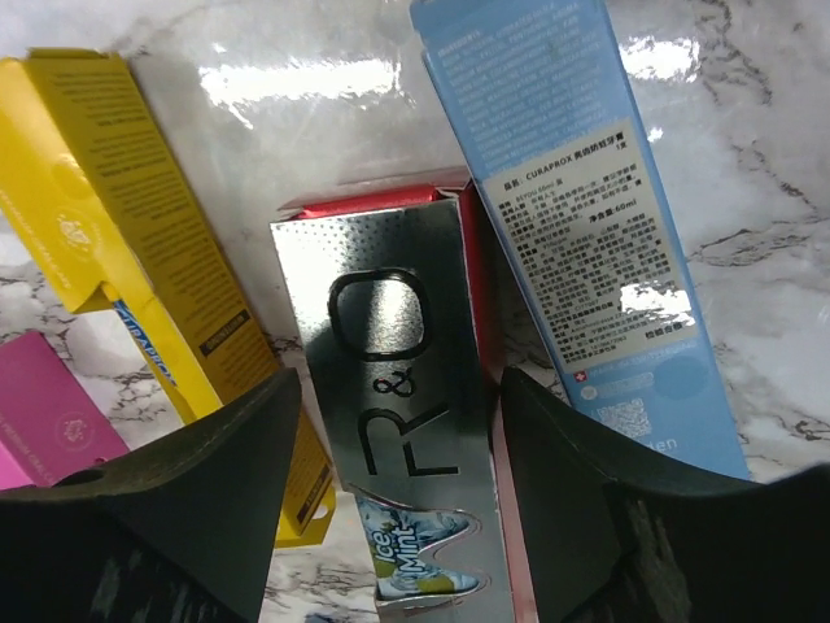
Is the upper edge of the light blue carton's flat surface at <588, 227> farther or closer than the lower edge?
closer
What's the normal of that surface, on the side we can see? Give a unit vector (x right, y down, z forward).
[-0.20, 0.40, -0.89]
